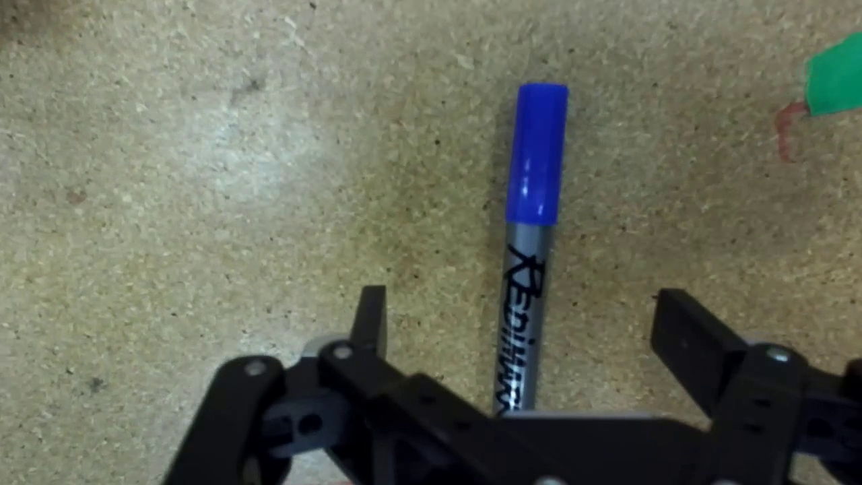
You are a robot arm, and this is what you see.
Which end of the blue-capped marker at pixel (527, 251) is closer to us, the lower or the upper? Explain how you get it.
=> Ends: upper (543, 83); lower (511, 417)
Axis, lower to upper (right, down, forward): [0.05, -0.97, -0.22]
Result: the upper end
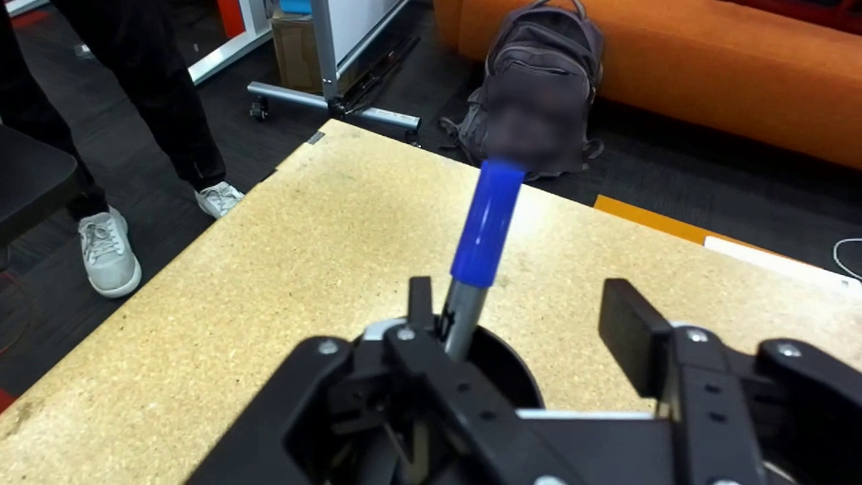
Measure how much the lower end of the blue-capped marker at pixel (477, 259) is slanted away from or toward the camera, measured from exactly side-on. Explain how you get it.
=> Ends: lower (449, 358); upper (504, 161)
Axis, upper to lower (right, down, forward): [-0.26, 0.96, 0.08]
Result: away from the camera by 5°
